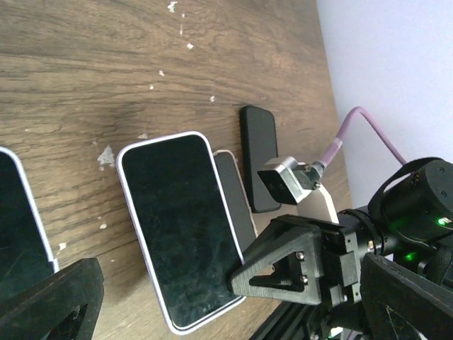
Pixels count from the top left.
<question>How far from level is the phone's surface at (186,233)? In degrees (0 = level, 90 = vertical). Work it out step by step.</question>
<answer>Normal (right, down, forward): (0.51, -0.07, -0.86)
Up: (0.75, -0.12, -0.65)
Result: 18 degrees</answer>
